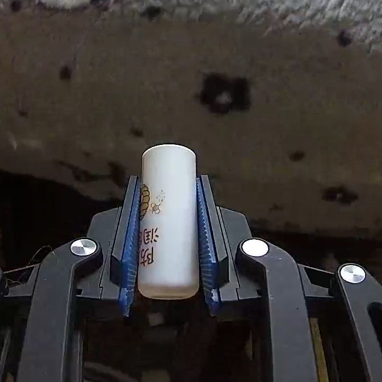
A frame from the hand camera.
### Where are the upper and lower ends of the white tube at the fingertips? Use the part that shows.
(171, 144) and (164, 299)

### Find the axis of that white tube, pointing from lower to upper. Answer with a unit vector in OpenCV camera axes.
[0.00, -0.88, 0.47]

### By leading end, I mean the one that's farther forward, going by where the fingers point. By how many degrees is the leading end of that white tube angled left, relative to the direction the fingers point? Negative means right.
-3

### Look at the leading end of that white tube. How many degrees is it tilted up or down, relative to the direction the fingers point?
up by 32°

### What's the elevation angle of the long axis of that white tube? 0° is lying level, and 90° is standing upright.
9°

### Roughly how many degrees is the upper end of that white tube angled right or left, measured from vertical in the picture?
right by 3°

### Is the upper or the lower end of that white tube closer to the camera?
lower

